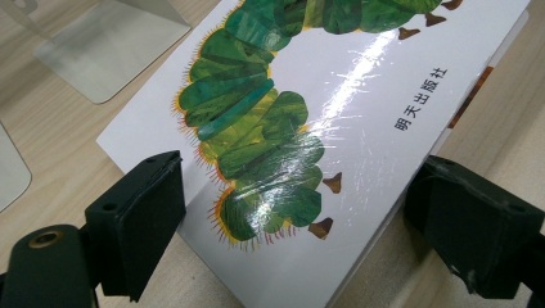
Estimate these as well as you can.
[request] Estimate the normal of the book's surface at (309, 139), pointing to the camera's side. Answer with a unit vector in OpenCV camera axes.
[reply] [-0.31, -0.36, -0.88]
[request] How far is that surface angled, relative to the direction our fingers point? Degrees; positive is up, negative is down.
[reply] 40
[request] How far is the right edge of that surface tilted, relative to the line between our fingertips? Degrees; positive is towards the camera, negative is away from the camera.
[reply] 18
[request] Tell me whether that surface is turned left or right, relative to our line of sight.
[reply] left
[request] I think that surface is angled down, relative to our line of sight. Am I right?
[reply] no
